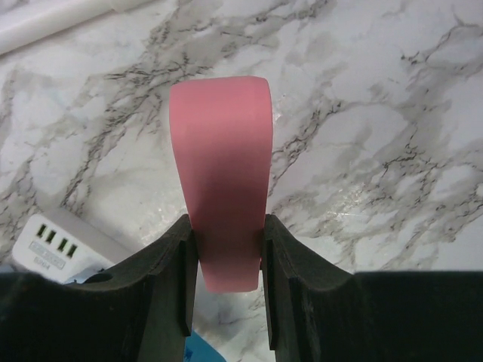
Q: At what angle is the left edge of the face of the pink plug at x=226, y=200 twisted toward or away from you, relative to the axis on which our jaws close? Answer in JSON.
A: {"direction": "toward", "degrees": 2}
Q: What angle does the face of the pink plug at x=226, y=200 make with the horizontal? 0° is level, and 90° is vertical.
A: 48 deg.
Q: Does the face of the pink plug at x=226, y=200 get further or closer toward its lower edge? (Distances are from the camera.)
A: Further.
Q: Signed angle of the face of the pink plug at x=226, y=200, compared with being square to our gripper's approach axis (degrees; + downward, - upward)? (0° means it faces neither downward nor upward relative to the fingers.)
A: 1
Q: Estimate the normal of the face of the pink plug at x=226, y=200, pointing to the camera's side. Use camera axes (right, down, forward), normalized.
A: x=0.03, y=0.78, z=-0.63
